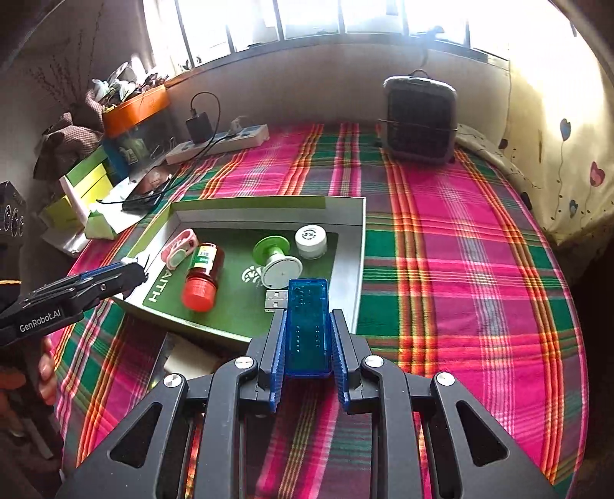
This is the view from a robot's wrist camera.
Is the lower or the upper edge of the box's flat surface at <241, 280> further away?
Upper
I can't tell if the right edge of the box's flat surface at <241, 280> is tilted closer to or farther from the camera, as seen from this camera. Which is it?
Closer
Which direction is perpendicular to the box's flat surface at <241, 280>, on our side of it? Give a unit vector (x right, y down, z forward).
x=-0.13, y=-0.67, z=-0.73
